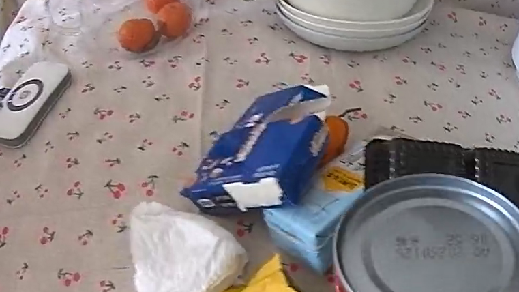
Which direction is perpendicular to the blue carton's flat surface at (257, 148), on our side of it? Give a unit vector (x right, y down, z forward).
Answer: [-0.53, -0.74, -0.42]
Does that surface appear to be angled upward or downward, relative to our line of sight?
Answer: up
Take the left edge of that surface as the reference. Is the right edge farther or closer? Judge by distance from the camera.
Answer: closer
